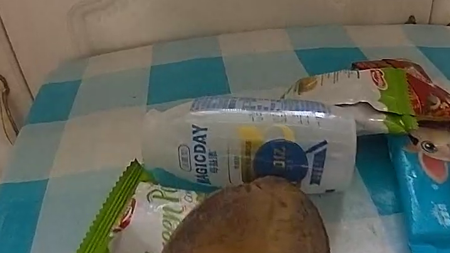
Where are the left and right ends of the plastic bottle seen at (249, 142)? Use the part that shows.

(142, 145) and (356, 141)

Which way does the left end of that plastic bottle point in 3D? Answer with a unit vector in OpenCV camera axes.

[-0.98, 0.03, 0.18]

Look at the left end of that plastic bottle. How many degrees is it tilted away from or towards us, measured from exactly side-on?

8 degrees away

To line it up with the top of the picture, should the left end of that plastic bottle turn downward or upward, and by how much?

Turn it 1 degree up

